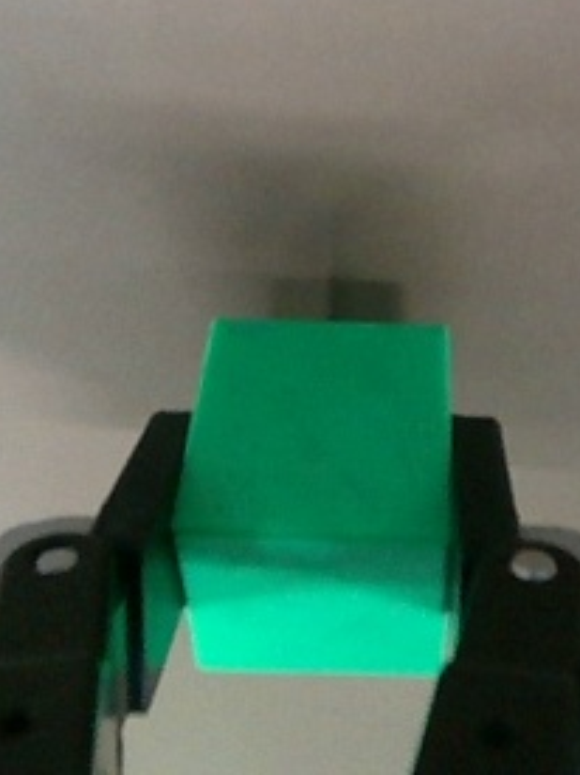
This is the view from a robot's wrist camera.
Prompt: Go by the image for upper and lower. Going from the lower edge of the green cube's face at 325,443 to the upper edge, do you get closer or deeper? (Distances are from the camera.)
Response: deeper

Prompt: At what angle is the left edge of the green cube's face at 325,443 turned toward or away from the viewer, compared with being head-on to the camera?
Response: 4° away

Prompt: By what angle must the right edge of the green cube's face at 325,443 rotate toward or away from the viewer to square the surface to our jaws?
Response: 0°

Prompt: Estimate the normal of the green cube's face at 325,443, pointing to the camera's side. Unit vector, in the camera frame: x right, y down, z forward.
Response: [-0.08, -0.63, -0.77]

